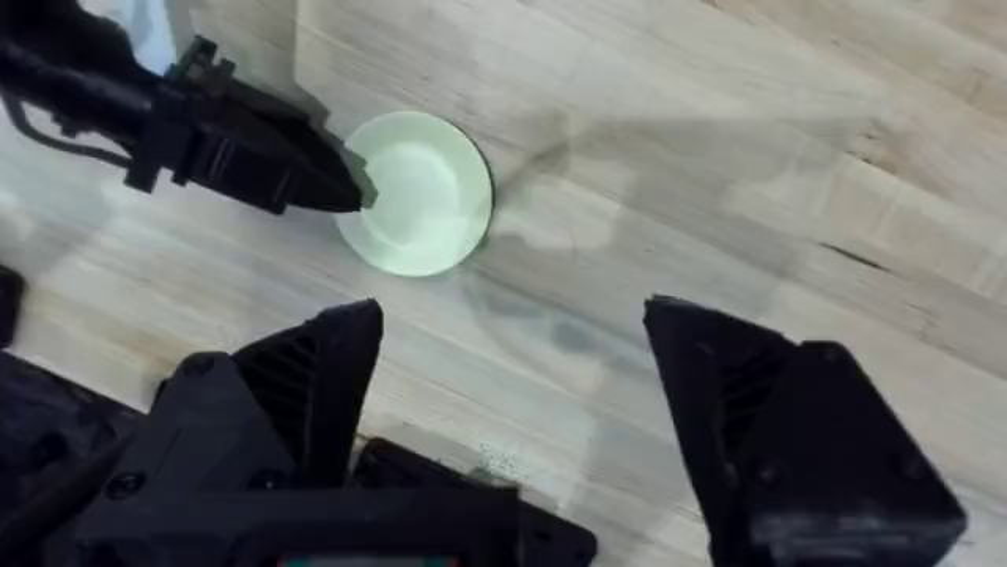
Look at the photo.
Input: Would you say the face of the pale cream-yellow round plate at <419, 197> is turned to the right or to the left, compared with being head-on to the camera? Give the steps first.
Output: Normal (right, down, forward): (-0.11, 0.21, -0.97)
Result: Left
